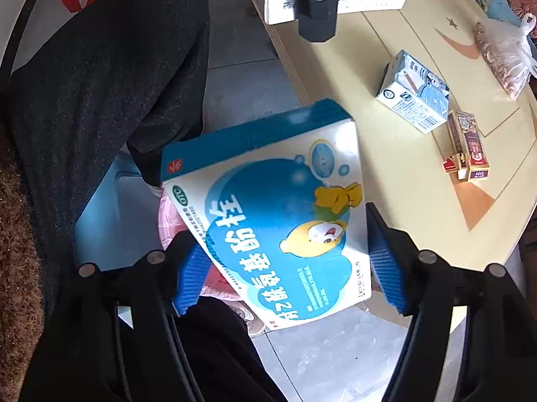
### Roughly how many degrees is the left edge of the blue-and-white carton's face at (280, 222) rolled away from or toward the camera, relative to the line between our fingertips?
10 deg toward

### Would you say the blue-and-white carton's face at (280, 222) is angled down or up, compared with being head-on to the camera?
Down

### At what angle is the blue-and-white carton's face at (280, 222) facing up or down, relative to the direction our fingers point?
6 deg down

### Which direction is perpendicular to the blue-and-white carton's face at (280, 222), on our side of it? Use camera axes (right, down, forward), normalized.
[0.10, 0.55, -0.83]

